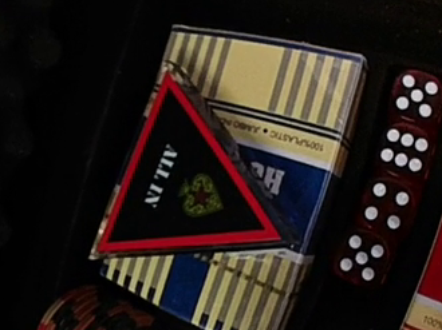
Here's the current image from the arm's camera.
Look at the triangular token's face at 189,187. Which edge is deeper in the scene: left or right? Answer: The left edge.
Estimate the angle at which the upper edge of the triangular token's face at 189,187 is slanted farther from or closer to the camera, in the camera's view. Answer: Farther from the camera by 7°.
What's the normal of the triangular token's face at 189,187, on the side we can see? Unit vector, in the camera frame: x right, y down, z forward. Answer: x=-0.43, y=-0.15, z=-0.89
